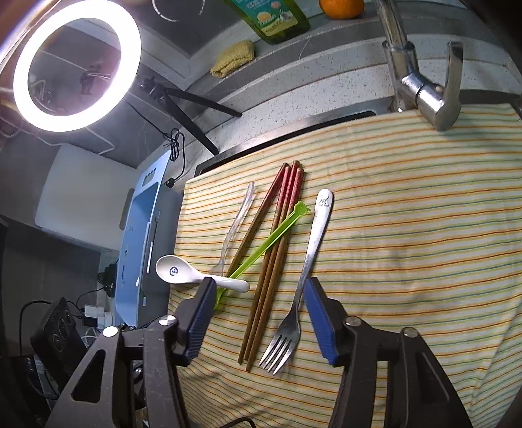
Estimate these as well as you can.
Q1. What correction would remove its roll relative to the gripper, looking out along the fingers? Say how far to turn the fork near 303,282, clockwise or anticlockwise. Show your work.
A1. Ends: upper 326,188; lower 271,373
Axis, lower to upper (right, down, forward): x=0.27, y=-0.95, z=0.17
Fingers: x=-0.01, y=-0.19, z=0.98
Result: turn it anticlockwise by 16 degrees

